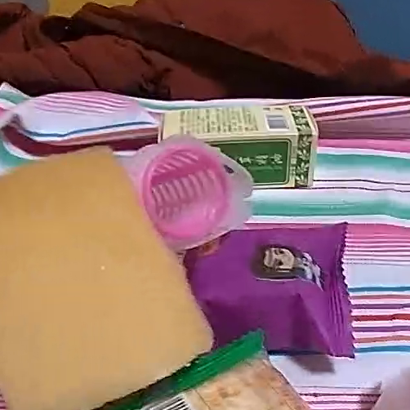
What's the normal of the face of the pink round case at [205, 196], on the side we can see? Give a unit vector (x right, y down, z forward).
[0.58, -0.24, -0.78]
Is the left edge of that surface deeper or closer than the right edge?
Closer
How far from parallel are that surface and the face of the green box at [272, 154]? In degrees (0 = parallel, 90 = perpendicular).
57°
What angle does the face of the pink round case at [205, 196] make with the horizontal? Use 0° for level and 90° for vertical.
53°
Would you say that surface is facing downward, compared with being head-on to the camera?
No
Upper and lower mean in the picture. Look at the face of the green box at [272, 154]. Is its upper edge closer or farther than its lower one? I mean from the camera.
Closer
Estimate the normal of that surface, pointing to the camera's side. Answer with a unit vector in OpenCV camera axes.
[0.04, 0.54, -0.84]
